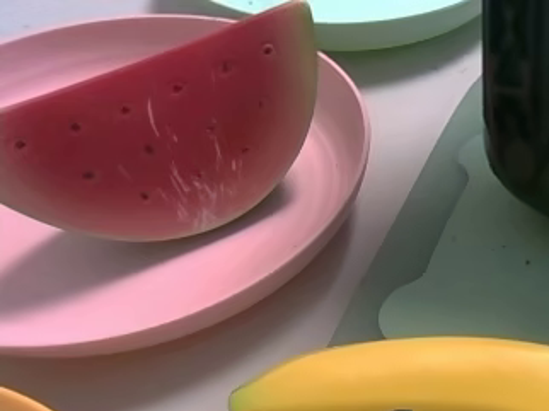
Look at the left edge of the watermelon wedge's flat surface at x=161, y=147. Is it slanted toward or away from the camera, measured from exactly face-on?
Toward.

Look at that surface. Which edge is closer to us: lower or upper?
Upper.

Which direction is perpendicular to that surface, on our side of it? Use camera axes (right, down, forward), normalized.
x=0.30, y=0.34, z=-0.89

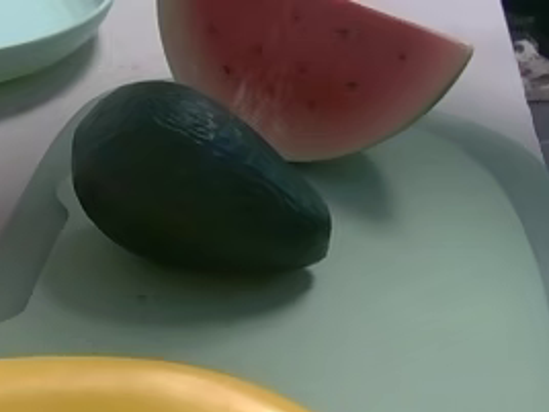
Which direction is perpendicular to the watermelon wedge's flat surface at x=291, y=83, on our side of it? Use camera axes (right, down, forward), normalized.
x=-0.30, y=0.12, z=-0.95

